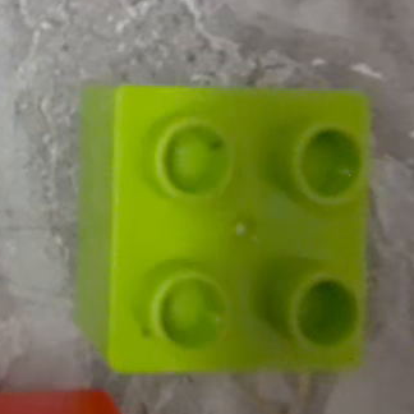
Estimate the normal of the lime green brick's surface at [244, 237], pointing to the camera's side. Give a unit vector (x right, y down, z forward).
[0.34, 0.14, -0.93]

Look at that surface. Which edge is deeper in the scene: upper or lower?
The lower edge.

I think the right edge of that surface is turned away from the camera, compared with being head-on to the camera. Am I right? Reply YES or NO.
YES

